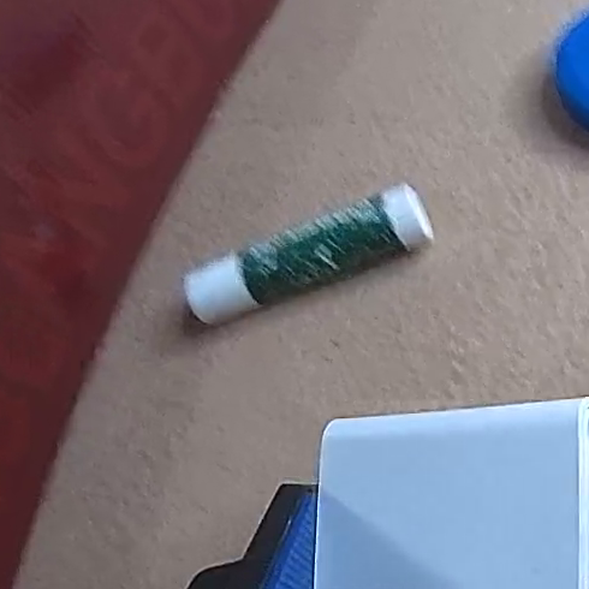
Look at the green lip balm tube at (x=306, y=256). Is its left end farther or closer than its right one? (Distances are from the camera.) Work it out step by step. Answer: Ends: left (x=187, y=304); right (x=426, y=210)
Axis, right to left (right, down, forward): [-0.90, 0.34, 0.29]
Result: Farther.
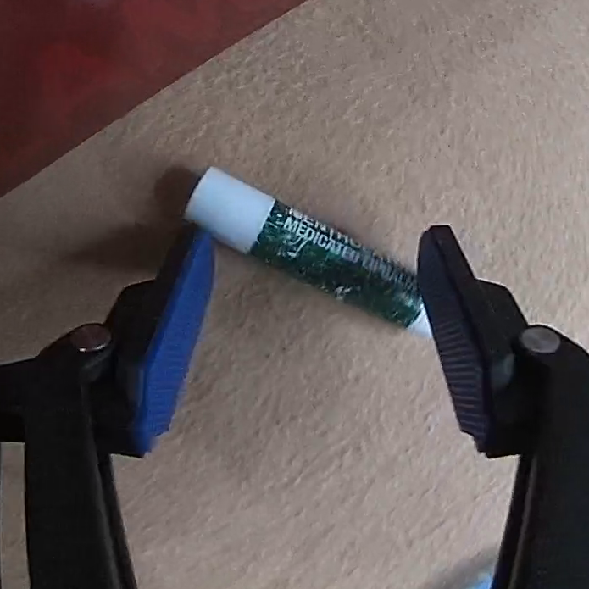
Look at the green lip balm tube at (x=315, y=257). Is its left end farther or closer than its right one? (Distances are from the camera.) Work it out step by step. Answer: Ends: left (x=191, y=188); right (x=441, y=319)
Axis, right to left (right, down, forward): [-0.88, -0.46, -0.16]
Result: Closer.
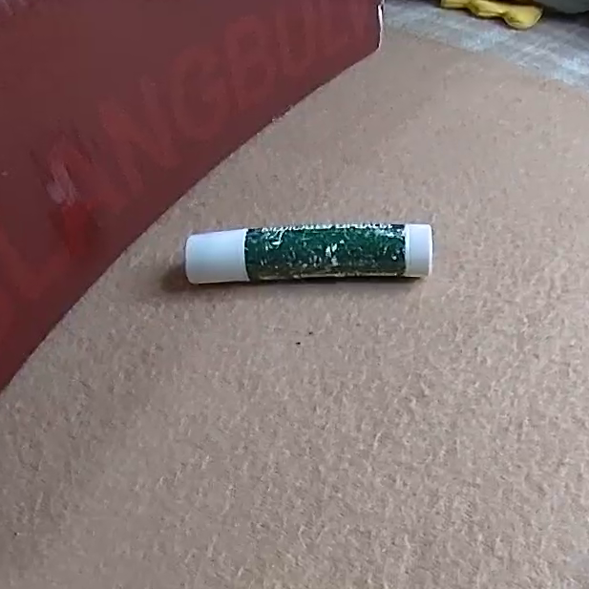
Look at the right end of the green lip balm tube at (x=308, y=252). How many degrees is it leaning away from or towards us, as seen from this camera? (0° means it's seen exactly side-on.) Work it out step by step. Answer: Ends: right (x=431, y=251); left (x=185, y=262)
Axis, left to right (right, down, forward): [0.99, -0.04, -0.14]
Result: 7 deg towards us.
